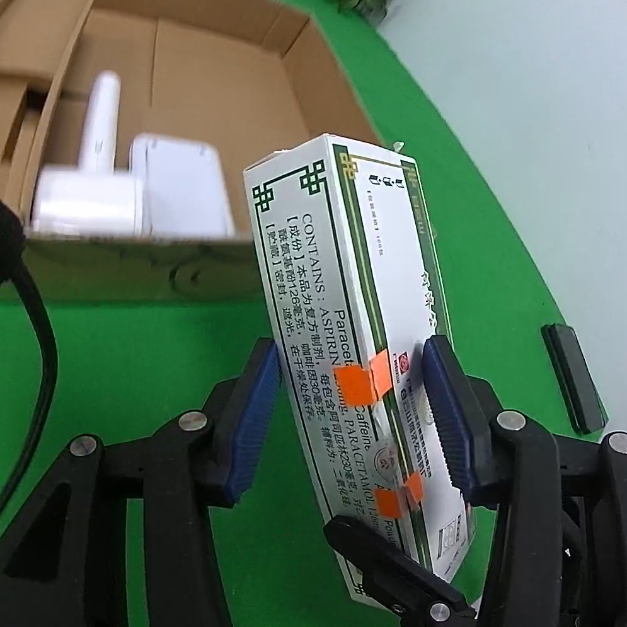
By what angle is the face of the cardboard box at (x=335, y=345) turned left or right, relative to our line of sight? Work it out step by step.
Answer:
Normal (right, down, forward): x=-0.60, y=0.21, z=-0.78
Result: 35 degrees left
